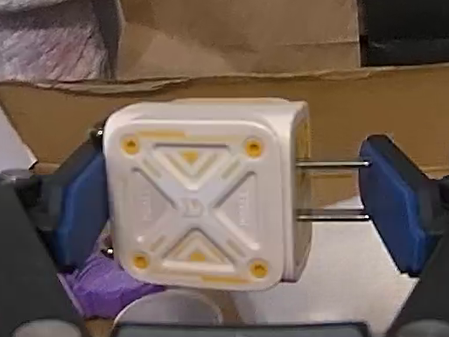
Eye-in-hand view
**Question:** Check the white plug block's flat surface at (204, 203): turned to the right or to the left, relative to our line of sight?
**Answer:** To the left

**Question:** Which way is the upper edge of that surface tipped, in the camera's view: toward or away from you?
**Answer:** Toward me

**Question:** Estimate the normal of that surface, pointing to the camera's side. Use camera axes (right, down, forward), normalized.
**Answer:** (-0.23, 0.26, -0.94)

